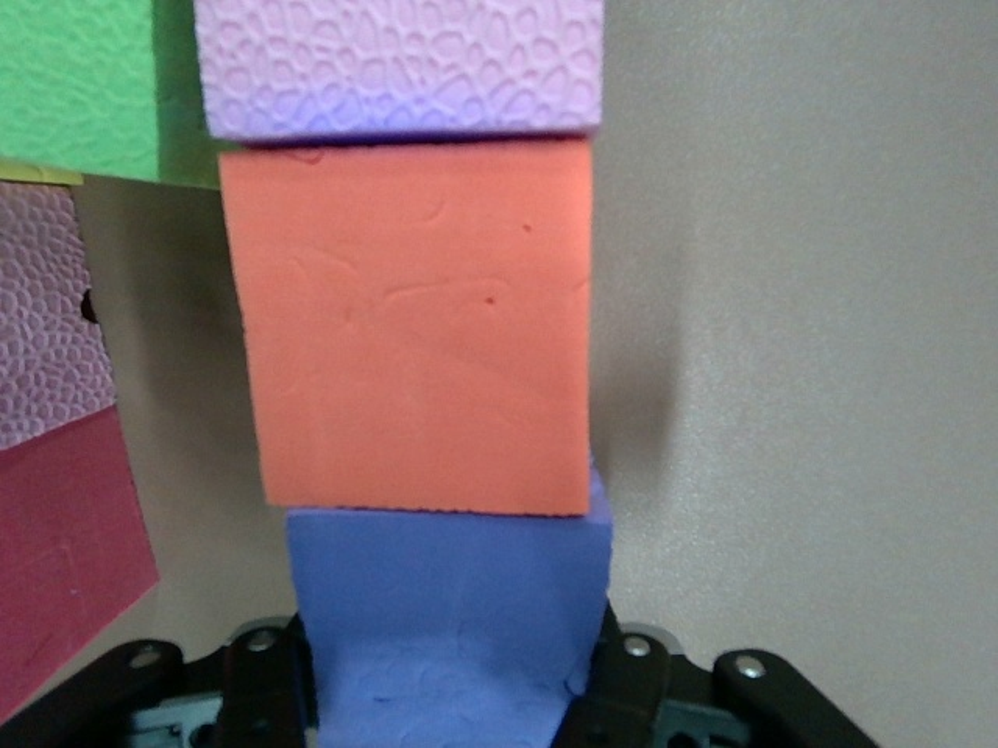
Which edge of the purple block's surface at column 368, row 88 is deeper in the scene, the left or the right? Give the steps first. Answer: Normal (right, down, forward): [-0.08, 0.23, -0.97]
Result: the left edge
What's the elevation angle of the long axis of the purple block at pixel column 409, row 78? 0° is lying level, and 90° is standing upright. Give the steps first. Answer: Ends: left column 199, row 73; right column 602, row 83
Axis, right to left (right, down, forward): [-1.00, -0.05, 0.06]
Up: [-0.10, 0.22, -0.97]
Result: 2°
